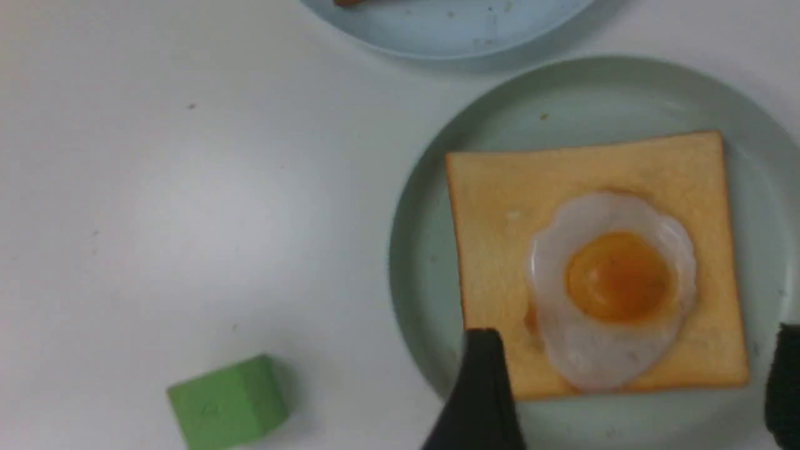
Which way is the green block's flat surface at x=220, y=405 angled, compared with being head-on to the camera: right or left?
left
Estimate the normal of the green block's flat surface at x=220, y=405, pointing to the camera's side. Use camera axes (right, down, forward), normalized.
(-0.10, -0.06, -0.99)
